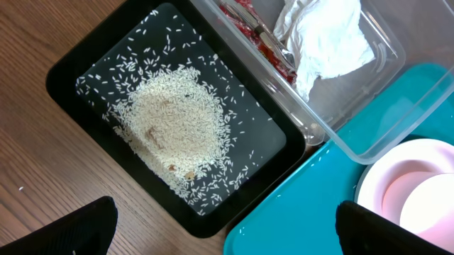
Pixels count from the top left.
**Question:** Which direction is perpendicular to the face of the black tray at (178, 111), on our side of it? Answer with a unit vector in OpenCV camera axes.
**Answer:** (0.08, 0.11, -0.99)

